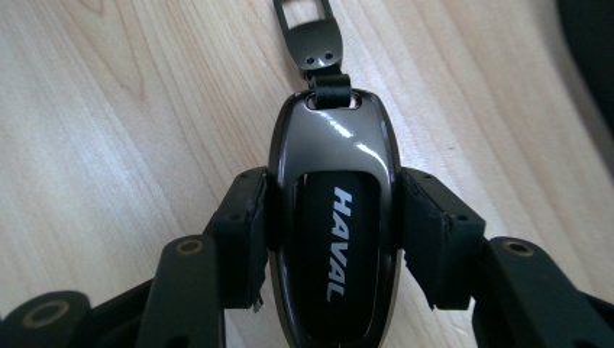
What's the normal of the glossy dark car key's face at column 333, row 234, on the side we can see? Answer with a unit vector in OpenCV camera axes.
[-0.05, 0.09, -0.99]
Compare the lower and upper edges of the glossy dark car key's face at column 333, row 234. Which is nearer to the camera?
Upper
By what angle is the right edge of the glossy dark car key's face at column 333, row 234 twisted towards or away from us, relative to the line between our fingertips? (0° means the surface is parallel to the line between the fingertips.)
3 degrees towards
